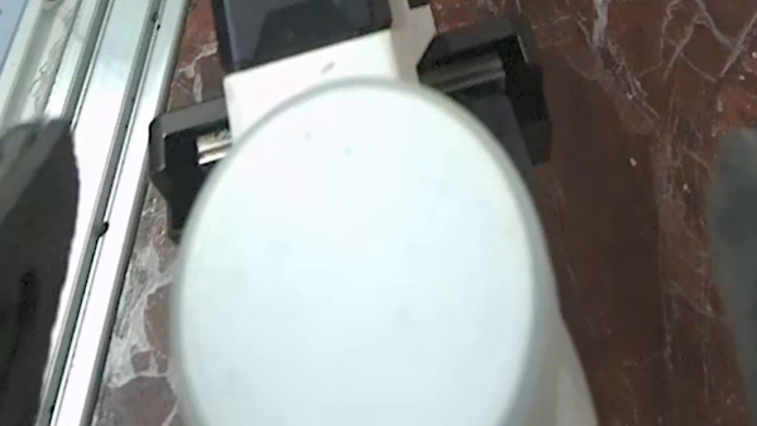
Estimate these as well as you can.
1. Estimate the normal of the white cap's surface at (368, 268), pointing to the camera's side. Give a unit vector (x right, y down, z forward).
x=-0.10, y=-0.26, z=-0.96
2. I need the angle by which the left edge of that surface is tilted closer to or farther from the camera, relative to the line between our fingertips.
5 deg farther
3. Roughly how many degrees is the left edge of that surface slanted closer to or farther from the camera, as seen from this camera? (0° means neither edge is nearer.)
6 deg farther
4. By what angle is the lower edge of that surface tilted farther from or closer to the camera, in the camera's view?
13 deg closer
